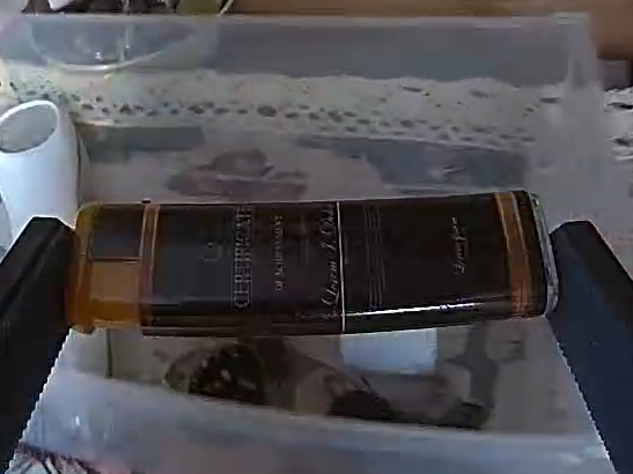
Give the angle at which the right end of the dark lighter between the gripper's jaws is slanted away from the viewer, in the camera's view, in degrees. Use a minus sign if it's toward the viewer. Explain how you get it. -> Ends: right x=556, y=252; left x=69, y=269
Axis, left to right (right, down, forward): (1.00, -0.03, 0.02)
Result: 1
